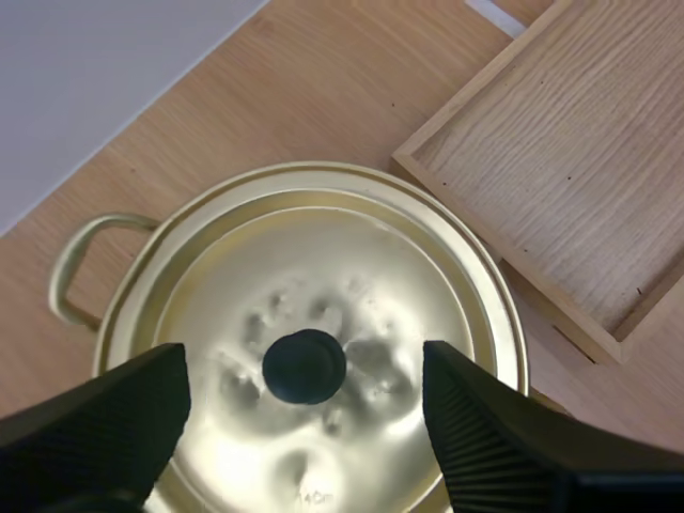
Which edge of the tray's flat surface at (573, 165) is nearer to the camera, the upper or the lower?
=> lower
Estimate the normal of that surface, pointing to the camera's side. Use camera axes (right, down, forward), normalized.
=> (-0.07, -0.19, -0.98)
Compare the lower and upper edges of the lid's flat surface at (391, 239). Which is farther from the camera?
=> upper
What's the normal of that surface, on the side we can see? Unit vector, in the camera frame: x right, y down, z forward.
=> (-0.06, -0.21, -0.98)
